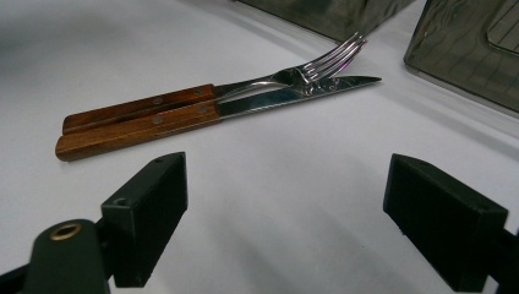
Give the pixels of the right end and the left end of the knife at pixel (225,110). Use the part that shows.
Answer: (379,74) and (55,151)
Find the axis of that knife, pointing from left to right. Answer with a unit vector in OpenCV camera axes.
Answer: x=0.96, y=-0.25, z=0.14
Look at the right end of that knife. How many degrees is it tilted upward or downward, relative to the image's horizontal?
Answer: 13 degrees up.
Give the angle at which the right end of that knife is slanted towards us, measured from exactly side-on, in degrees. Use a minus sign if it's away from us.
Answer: -4
